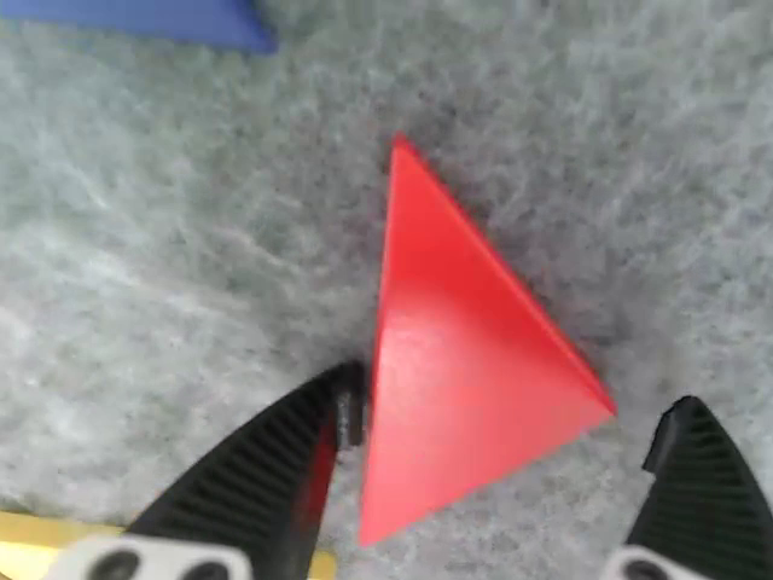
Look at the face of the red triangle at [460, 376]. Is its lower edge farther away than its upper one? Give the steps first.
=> Normal (right, down, forward): [-0.07, 0.45, -0.89]
Result: yes
